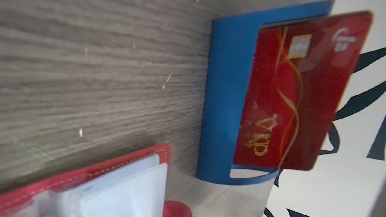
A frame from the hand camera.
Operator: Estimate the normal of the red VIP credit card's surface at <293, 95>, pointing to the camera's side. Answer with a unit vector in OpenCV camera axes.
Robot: [-0.03, 0.20, -0.98]
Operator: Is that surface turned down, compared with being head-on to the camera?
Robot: Yes.
